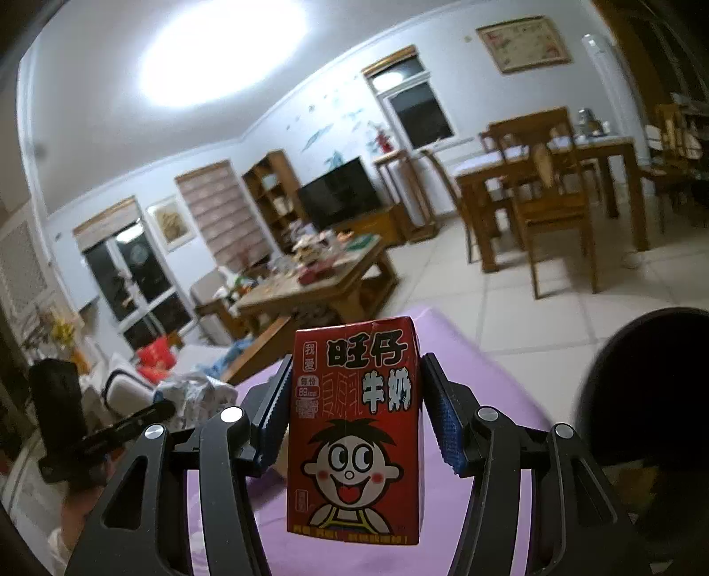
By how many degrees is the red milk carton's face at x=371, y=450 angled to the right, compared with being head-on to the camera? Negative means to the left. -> -7
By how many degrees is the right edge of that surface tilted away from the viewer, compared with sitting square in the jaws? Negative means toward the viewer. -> -11
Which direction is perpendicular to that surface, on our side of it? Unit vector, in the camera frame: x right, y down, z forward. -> [-0.19, -0.52, -0.84]
